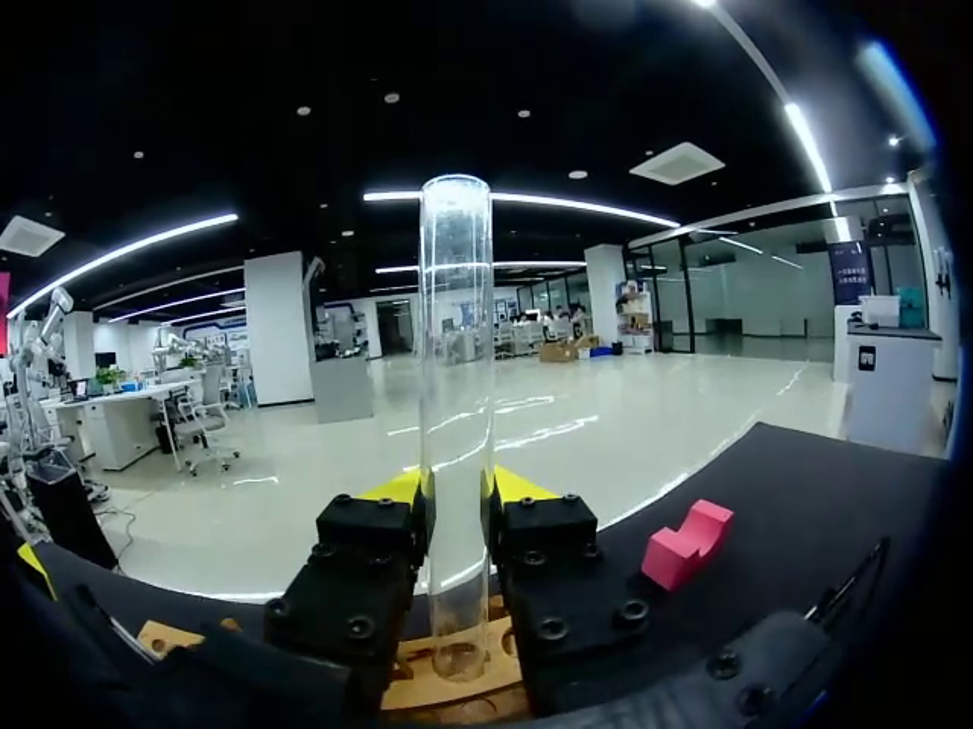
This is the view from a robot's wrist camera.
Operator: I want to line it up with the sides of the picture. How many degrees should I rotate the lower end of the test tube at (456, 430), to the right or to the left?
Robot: turn it left by 1 deg
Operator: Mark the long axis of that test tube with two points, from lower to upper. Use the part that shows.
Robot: (462, 679) and (455, 175)
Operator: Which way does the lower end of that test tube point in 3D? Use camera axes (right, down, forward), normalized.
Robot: [0.01, 1.00, 0.00]
